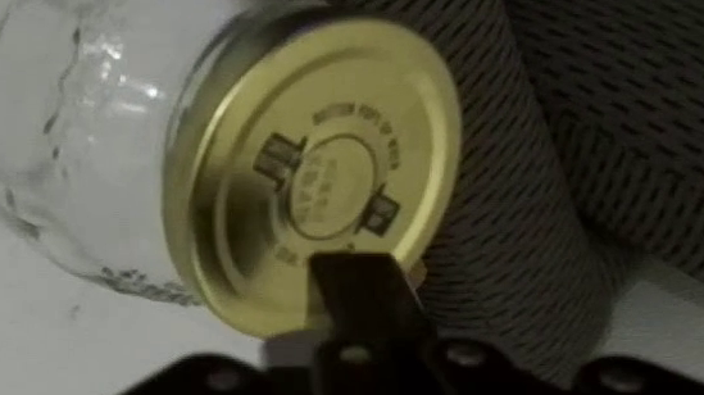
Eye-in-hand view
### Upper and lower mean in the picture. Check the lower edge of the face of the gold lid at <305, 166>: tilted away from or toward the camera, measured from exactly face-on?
Away.

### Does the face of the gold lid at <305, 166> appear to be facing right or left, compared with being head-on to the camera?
Right.

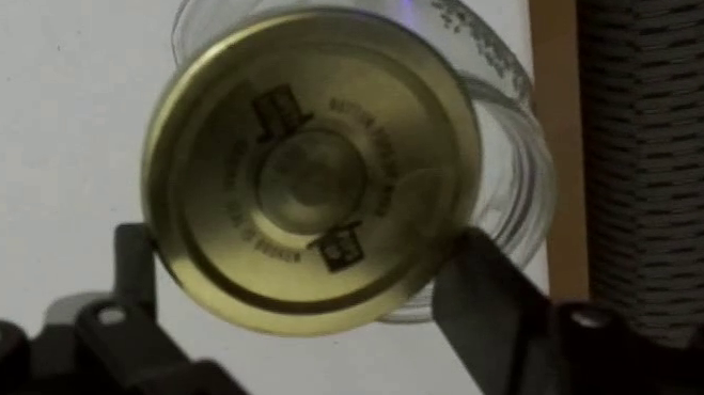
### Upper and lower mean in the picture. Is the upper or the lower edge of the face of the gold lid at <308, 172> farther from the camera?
Lower.

